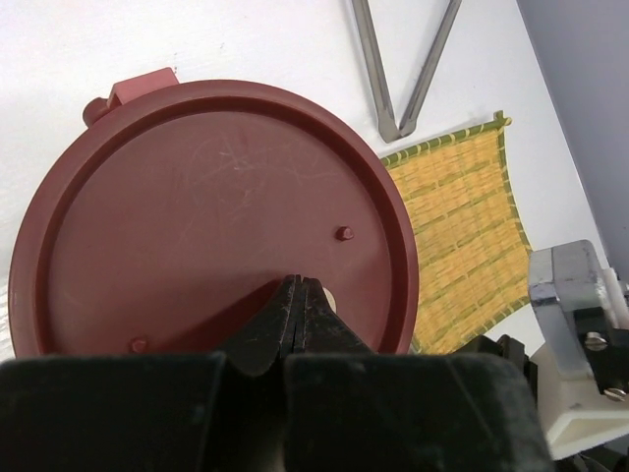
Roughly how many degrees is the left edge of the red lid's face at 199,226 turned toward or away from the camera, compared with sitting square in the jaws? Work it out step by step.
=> Normal (right, down, forward): x=0.42, y=-0.06, z=-0.91
Line between the fingertips: x=1.00, y=-0.01, z=-0.01
Result: Toward by 25°.
